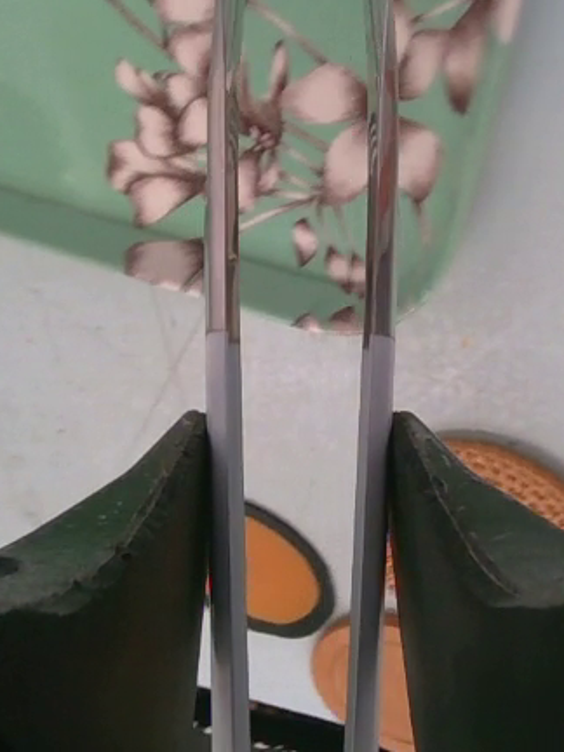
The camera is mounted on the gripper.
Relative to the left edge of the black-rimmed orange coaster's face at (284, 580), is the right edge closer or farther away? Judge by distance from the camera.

Closer

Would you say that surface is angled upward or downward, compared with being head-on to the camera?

Downward

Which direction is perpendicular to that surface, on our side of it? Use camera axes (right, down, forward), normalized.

[-0.38, 0.48, -0.79]

